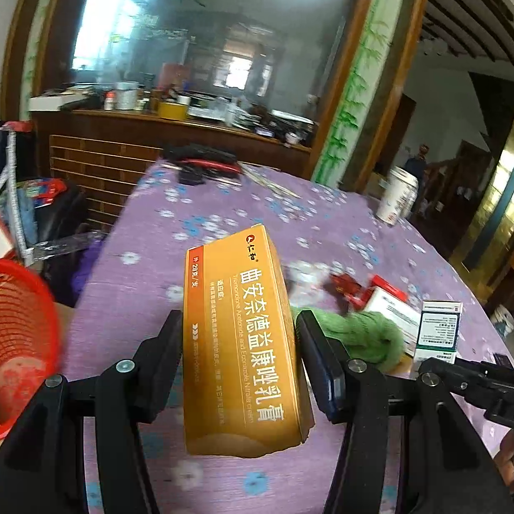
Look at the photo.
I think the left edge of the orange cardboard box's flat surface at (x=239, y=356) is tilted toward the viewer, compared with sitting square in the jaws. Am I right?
No
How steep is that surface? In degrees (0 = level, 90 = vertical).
36 deg
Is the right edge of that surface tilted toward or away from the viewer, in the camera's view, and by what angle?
Toward by 19 deg
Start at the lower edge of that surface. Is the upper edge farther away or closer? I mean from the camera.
Farther away
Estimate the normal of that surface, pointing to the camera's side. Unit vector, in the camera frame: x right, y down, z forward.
(-0.26, -0.56, -0.79)
